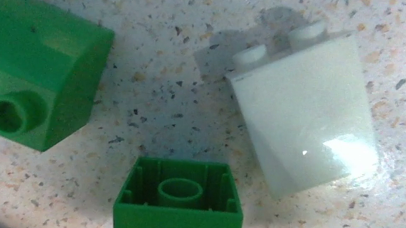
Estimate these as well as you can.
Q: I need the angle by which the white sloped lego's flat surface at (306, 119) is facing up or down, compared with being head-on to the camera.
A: down by 15 deg
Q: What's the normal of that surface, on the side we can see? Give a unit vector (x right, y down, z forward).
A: [0.01, 0.22, -0.98]
